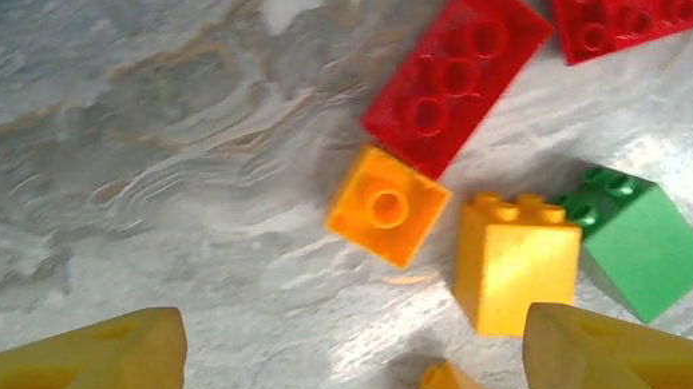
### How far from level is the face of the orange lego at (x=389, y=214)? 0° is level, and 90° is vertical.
2 deg.

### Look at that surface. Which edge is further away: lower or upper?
Lower.

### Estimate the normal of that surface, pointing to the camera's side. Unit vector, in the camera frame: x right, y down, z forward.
x=0.05, y=0.19, z=-0.98

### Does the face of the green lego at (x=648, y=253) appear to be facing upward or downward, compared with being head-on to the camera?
Down.

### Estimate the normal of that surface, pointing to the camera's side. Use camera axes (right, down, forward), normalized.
x=0.05, y=0.23, z=-0.97

